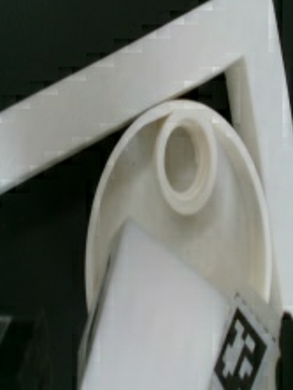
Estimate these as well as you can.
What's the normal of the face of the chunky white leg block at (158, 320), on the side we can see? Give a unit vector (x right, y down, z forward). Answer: (0.07, 0.08, -0.99)
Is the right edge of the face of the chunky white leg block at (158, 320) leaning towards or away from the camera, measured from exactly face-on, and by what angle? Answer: 7 degrees away.
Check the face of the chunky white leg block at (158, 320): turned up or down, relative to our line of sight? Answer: Down.
